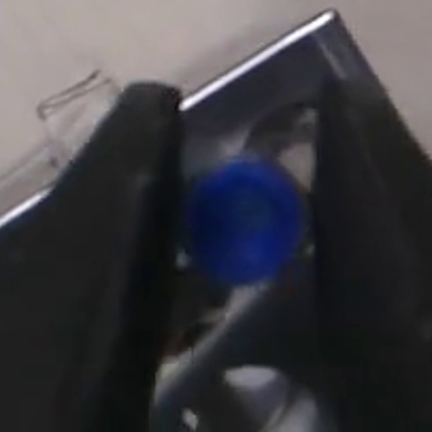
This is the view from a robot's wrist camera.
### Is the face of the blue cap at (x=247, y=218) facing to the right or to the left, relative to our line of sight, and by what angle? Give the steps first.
Normal (right, down, forward): [-0.05, 0.09, -1.00]
Result: to the left by 1 deg

